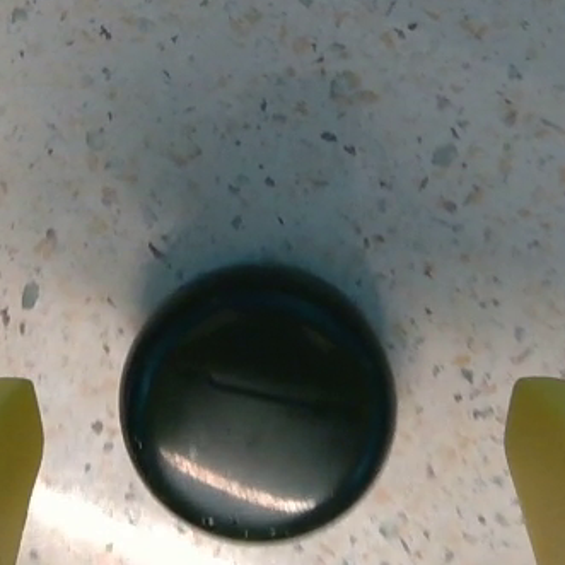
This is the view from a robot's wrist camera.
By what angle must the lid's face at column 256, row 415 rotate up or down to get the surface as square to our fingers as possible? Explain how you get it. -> Normal (right, down, forward): x=0.00, y=0.28, z=-0.96
Fingers: x=-0.02, y=-0.59, z=0.80
Result: Turn it down by 20°.
